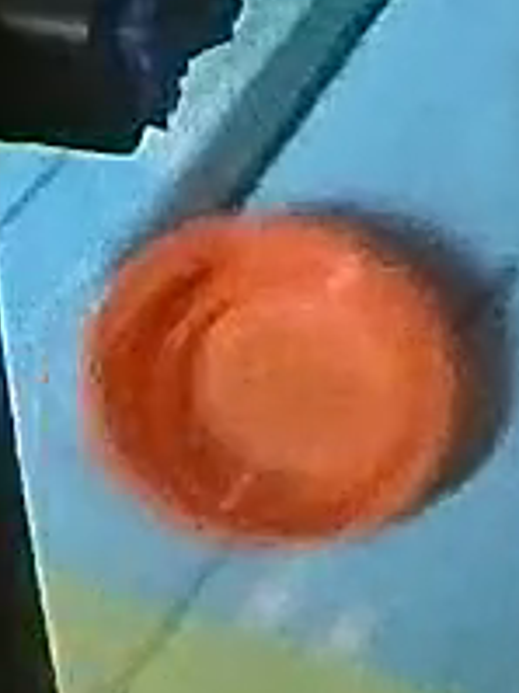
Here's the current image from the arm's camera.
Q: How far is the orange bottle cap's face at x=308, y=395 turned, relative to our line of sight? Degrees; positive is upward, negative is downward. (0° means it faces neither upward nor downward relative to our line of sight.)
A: -7
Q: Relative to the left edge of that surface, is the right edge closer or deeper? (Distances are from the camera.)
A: Closer
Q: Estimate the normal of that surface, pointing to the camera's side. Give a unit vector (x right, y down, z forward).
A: [-0.45, 0.08, -0.89]
